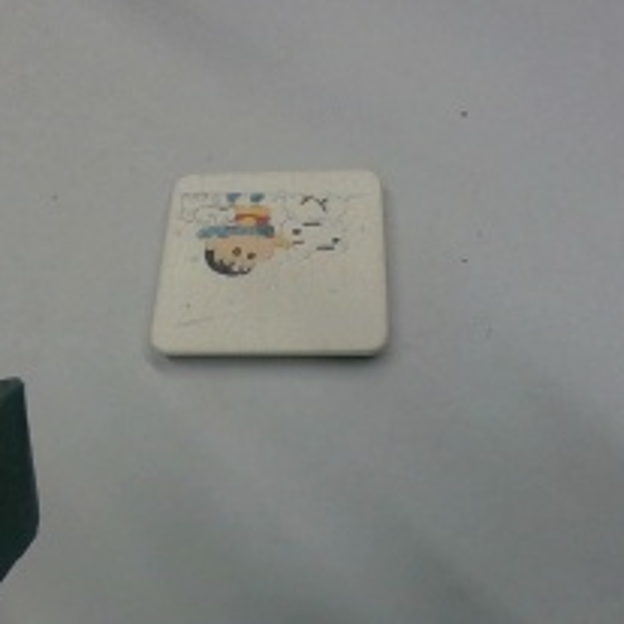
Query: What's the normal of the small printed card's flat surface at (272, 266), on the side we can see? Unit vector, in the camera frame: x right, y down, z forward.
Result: x=-0.02, y=-0.52, z=-0.85
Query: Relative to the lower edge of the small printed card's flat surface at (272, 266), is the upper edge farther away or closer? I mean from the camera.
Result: farther away
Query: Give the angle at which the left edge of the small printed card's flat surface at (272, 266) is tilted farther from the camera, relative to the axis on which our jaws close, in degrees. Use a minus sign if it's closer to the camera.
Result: 3
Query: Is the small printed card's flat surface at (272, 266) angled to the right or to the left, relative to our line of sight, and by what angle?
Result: 5° left
